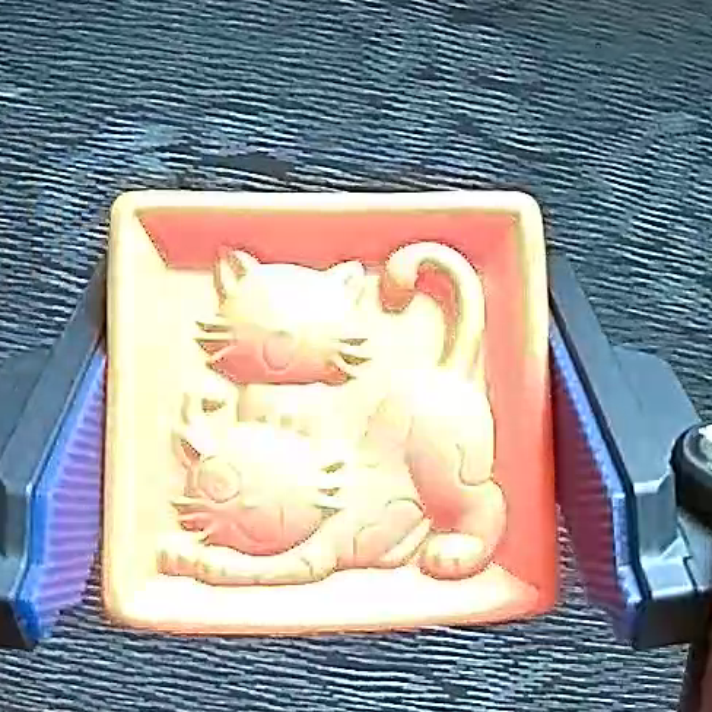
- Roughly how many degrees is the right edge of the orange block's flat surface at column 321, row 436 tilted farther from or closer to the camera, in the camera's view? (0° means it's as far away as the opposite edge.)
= Farther from the camera by 2°.
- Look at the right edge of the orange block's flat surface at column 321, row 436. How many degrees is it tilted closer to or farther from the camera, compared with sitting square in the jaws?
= Farther from the camera by 1°.
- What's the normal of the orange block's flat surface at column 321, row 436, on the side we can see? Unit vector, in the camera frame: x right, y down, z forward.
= x=0.07, y=-0.07, z=-1.00
